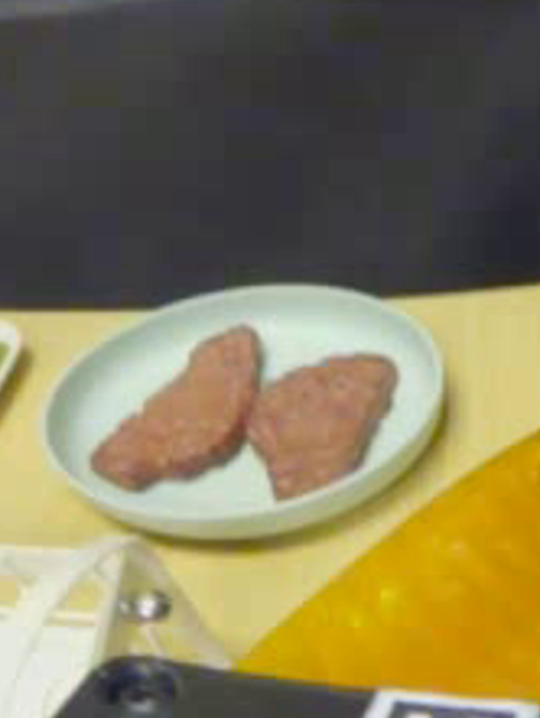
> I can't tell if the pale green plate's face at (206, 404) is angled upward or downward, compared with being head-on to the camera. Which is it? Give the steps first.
Normal (right, down, forward): [-0.30, -0.81, -0.51]
Result: Upward.
